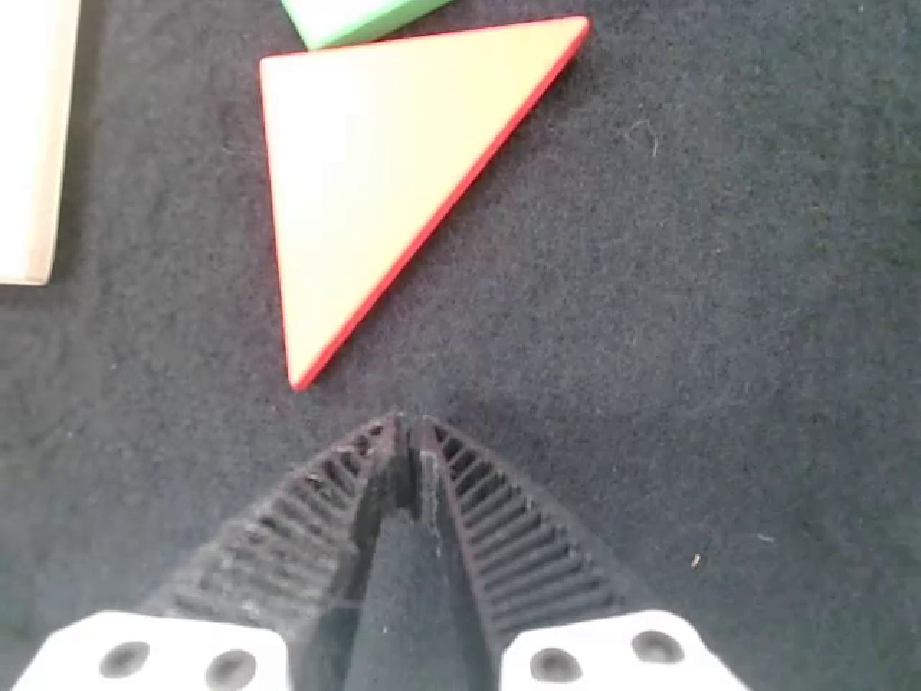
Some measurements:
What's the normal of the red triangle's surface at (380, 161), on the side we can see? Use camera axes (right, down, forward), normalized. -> (-0.02, -0.02, -1.00)
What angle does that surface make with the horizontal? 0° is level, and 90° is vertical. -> 0°
